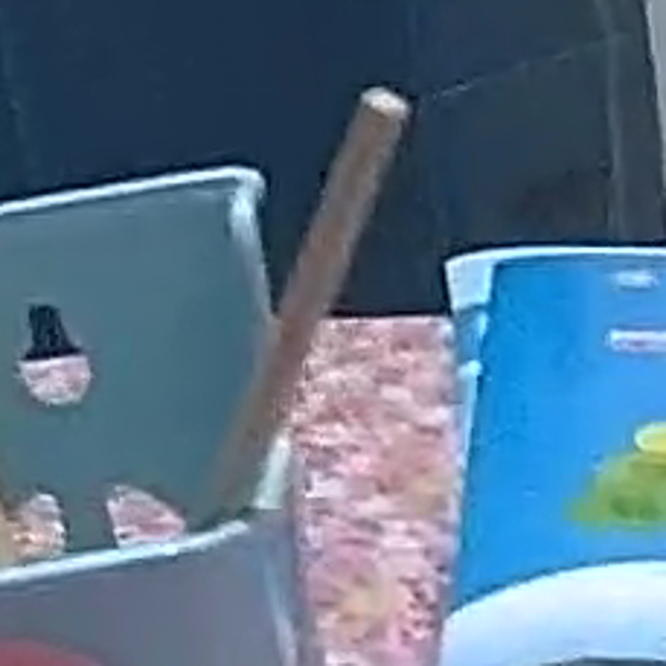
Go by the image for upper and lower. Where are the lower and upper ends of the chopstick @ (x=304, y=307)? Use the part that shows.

(x=217, y=524) and (x=391, y=91)

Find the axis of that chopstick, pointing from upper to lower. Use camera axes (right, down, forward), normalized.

[-0.32, 0.76, 0.56]

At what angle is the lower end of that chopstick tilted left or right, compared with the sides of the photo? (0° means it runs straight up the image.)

left by 22°

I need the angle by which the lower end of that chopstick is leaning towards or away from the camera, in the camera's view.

away from the camera by 34°

